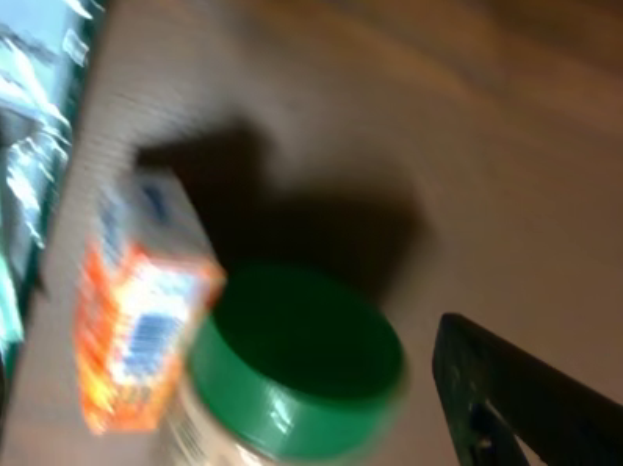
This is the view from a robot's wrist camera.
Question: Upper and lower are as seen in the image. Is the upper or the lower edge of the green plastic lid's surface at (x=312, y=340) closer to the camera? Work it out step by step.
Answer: Normal (right, down, forward): [0.37, -0.79, -0.49]
Result: Lower.

